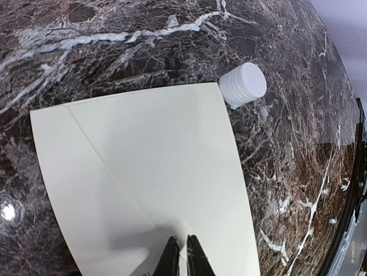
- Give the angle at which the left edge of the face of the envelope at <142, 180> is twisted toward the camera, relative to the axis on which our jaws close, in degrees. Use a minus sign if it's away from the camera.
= 29
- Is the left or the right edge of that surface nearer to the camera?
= left
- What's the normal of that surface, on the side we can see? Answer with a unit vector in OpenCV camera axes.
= x=0.49, y=-0.13, z=-0.86
